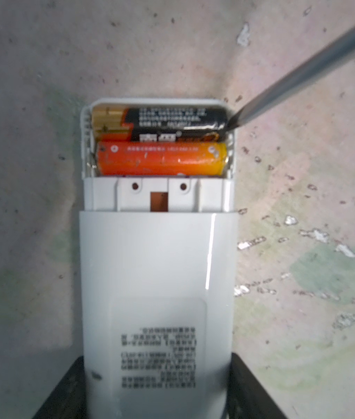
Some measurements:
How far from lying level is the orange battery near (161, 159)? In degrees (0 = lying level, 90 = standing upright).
2°
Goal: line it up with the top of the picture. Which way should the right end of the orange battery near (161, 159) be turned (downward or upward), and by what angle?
0°
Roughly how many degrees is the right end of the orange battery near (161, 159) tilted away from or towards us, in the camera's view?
away by 3°
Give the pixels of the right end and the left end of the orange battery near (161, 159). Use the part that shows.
(227, 158) and (96, 159)
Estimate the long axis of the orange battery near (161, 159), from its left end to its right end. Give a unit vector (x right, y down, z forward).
x=0.99, y=-0.01, z=0.11
